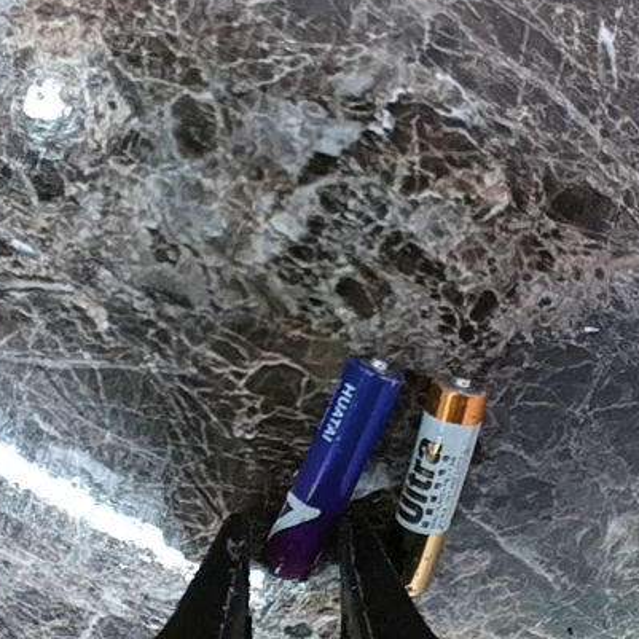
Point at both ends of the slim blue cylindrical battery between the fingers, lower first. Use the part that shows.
(277, 574) and (386, 363)
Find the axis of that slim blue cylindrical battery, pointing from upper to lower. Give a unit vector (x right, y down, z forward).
x=-0.40, y=0.90, z=0.14
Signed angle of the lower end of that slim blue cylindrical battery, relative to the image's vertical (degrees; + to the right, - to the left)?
-27
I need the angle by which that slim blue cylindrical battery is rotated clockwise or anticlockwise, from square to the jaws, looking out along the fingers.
26 deg clockwise
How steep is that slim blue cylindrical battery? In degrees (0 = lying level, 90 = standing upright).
1 deg
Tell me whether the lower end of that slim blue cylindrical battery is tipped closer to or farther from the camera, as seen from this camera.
Farther
